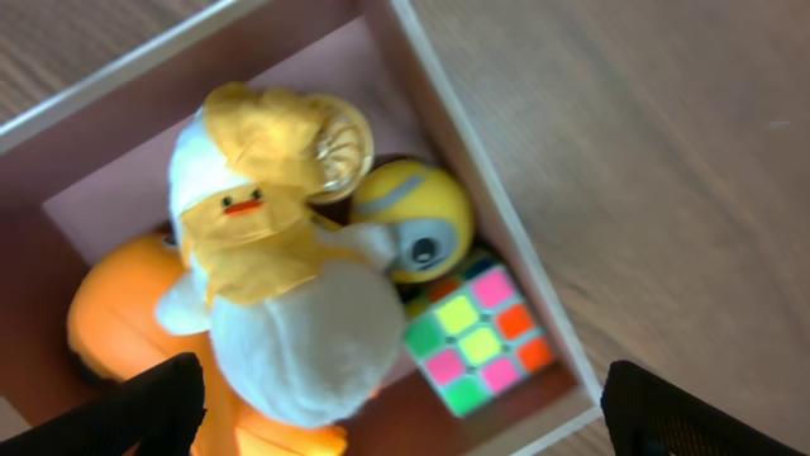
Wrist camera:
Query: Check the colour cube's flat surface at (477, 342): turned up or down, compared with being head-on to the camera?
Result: down
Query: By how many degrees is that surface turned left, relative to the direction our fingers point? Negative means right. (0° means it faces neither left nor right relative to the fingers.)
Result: -5
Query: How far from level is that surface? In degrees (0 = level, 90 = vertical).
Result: 2°
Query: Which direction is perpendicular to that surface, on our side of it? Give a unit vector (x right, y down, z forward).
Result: x=0.07, y=0.20, z=-0.98
